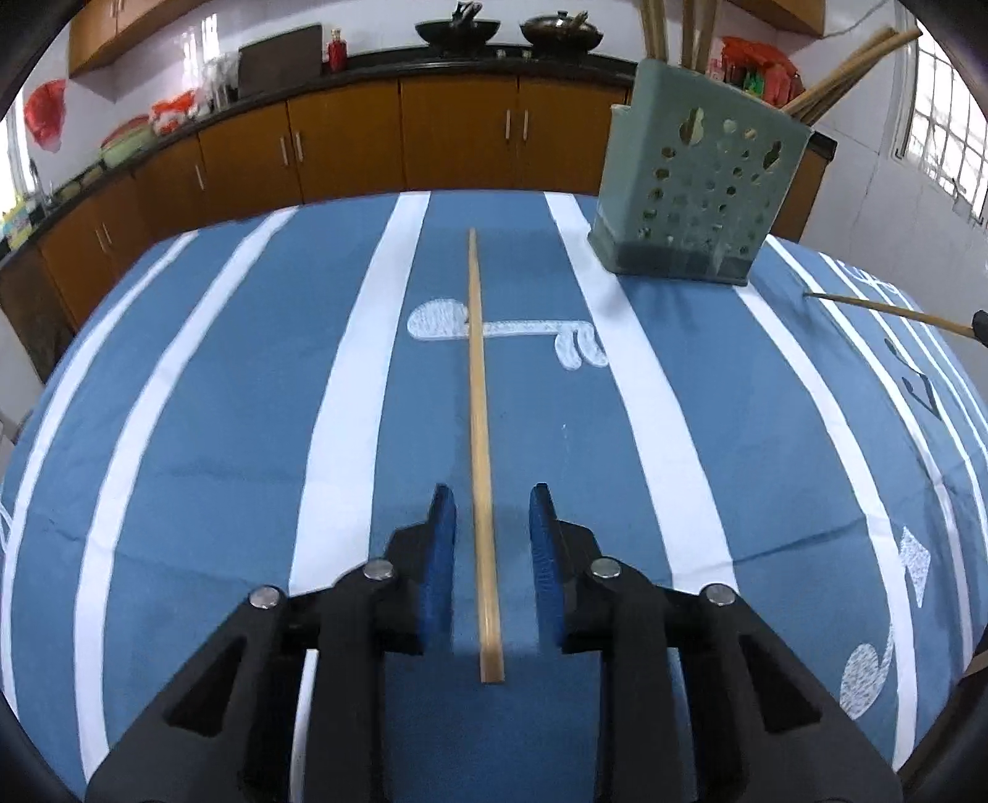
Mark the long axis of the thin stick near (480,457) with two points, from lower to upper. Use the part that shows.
(492,683) and (473,228)
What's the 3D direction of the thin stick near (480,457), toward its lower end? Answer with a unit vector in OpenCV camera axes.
[0.06, 0.77, -0.63]
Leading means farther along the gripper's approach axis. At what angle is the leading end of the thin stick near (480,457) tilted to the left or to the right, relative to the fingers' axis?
4 degrees to the left
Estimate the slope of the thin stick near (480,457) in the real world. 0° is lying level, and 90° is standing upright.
0 degrees
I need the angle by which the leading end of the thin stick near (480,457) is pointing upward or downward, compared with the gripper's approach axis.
35 degrees upward
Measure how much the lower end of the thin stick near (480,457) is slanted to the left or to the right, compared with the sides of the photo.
2 degrees to the right
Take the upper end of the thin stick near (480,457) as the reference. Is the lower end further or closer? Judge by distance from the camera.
closer
